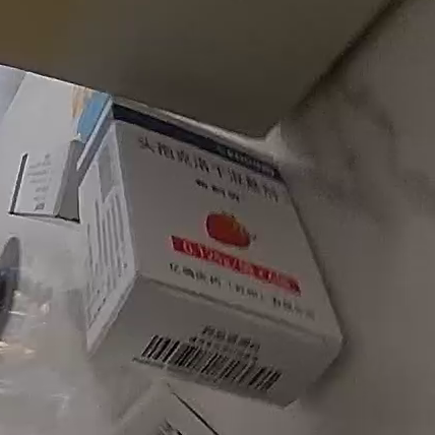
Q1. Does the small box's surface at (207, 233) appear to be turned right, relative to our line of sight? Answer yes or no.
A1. Yes.

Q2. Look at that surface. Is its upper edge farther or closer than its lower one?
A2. Farther.

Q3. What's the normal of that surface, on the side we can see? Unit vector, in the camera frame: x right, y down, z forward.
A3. [0.44, -0.70, -0.57]

